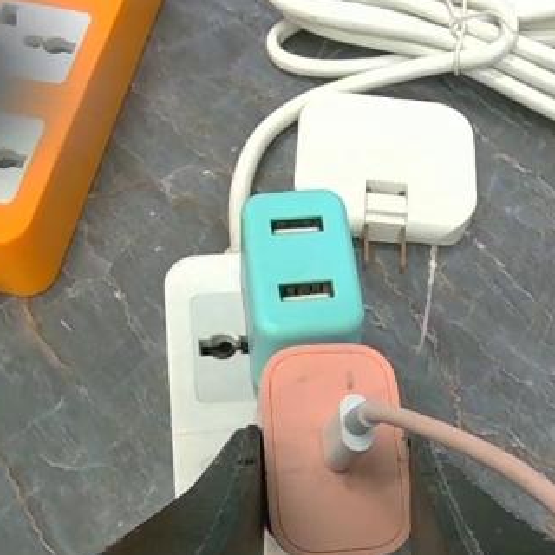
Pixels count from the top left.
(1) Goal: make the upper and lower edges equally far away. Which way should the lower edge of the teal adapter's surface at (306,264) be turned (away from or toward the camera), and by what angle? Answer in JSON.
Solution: {"turn": "away", "degrees": 31}
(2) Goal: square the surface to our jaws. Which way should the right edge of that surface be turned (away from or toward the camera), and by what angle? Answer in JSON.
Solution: {"turn": "toward", "degrees": 4}
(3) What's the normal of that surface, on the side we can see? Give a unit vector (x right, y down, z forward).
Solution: [-0.01, -0.50, -0.87]
